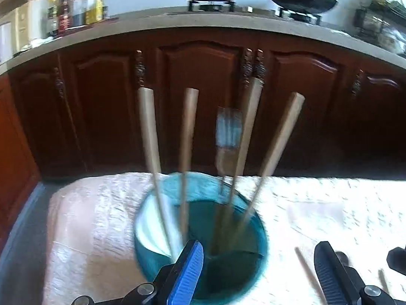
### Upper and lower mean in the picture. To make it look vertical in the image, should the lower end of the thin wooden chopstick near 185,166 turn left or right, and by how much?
turn it right by 3 deg

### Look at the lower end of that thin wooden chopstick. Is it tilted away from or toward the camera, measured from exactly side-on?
away

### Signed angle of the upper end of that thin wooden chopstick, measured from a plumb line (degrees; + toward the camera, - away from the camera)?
-31

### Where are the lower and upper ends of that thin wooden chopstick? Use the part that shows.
183,244 and 192,88

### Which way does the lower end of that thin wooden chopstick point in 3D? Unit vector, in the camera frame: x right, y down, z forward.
(-0.07, 0.99, 0.07)

